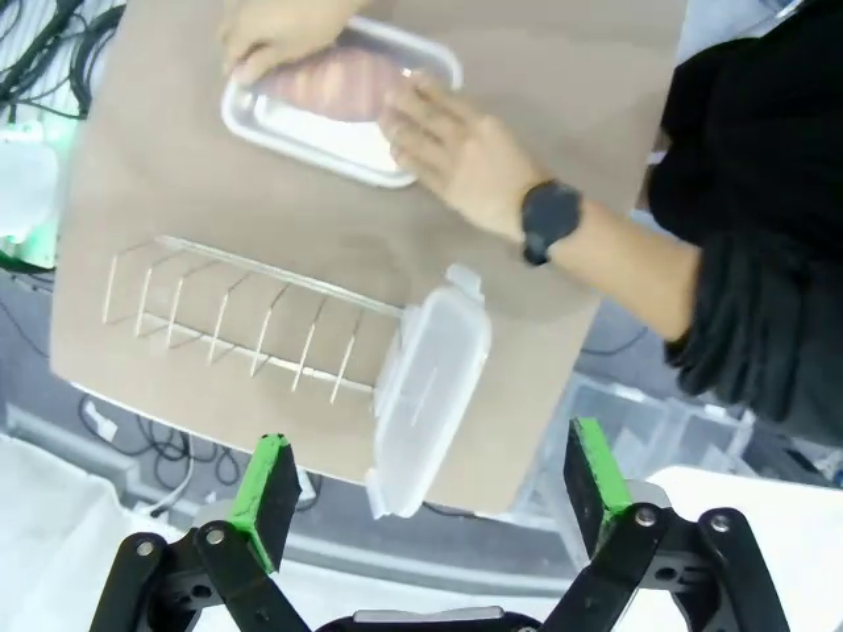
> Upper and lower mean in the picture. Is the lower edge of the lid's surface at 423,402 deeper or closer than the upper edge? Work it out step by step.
Normal (right, down, forward): (-0.91, -0.29, -0.30)
Result: closer
